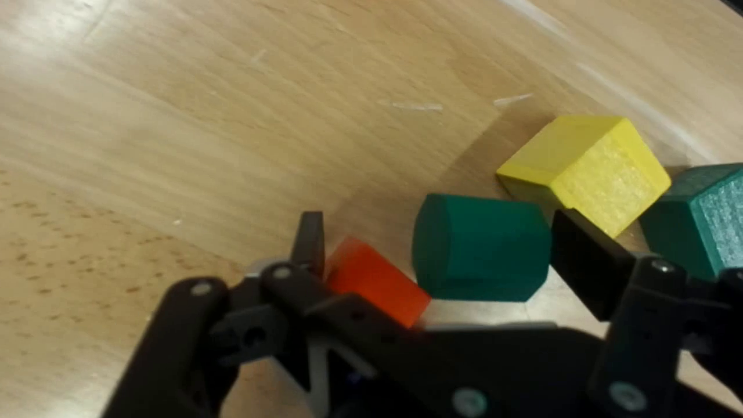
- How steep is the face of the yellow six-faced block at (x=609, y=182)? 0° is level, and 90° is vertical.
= 2°
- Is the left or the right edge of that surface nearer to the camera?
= left
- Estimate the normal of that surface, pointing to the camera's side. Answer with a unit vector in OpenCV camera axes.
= x=0.18, y=0.03, z=-0.98
